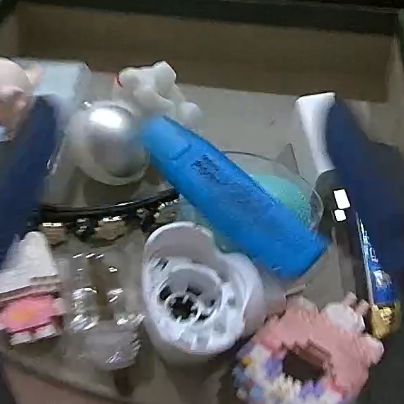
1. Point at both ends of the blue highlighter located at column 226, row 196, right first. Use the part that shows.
column 309, row 268 and column 146, row 119
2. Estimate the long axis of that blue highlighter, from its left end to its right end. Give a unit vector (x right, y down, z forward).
x=0.67, y=0.68, z=-0.30
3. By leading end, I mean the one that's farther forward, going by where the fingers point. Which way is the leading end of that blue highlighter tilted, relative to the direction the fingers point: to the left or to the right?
to the left
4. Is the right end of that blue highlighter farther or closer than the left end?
closer
